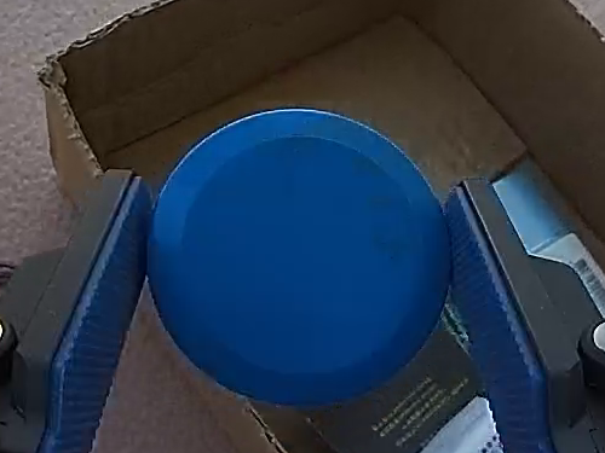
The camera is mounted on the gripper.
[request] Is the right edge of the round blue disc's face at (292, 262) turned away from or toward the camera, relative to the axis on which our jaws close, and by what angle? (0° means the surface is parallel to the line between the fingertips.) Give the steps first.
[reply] Normal (right, down, forward): [0.16, -0.10, -0.98]
Line between the fingertips: [1.00, 0.00, 0.02]
Result: 8° away from the camera
